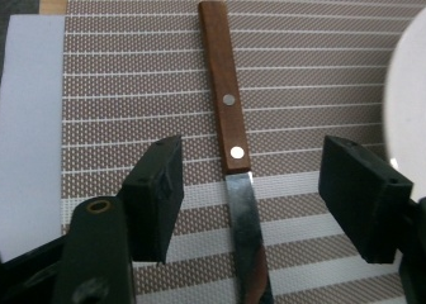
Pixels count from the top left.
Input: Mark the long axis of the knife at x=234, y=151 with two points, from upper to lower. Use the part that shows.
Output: x=210, y=0 and x=258, y=303
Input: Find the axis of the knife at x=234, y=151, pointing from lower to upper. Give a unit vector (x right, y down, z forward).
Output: x=-0.14, y=-0.97, z=0.17
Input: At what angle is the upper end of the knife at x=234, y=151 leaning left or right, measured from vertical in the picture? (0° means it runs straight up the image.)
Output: left by 9 degrees
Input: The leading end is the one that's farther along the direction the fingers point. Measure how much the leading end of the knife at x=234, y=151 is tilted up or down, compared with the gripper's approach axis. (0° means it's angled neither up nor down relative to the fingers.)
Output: up by 63 degrees
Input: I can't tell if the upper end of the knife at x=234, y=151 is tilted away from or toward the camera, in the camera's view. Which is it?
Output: away from the camera
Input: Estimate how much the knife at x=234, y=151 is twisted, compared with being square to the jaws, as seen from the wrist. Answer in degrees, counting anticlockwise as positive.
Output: 10
